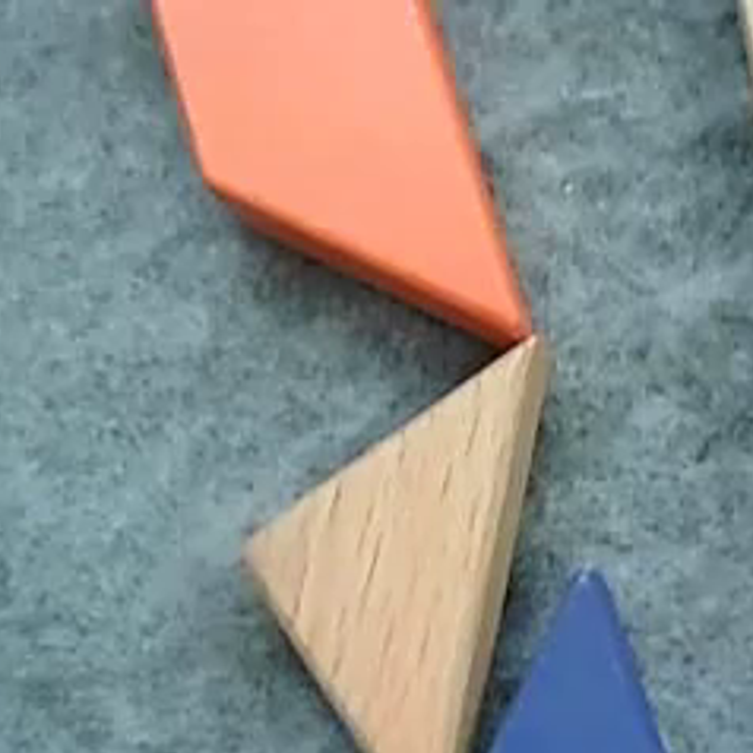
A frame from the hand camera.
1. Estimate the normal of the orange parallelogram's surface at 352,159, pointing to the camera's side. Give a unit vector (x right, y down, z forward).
[-0.31, -0.28, -0.91]
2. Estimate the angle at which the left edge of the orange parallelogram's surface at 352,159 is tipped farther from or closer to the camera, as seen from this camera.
farther from the camera by 20 degrees
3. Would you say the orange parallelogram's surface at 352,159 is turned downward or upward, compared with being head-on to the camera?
upward
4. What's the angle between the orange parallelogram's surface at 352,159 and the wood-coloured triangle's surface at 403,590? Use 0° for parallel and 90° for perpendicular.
2 degrees
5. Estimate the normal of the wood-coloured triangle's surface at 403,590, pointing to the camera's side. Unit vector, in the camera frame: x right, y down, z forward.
[-0.29, -0.30, -0.91]
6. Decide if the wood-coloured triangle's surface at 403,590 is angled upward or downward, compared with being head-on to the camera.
upward
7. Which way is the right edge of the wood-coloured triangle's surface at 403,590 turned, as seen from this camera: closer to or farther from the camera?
closer to the camera
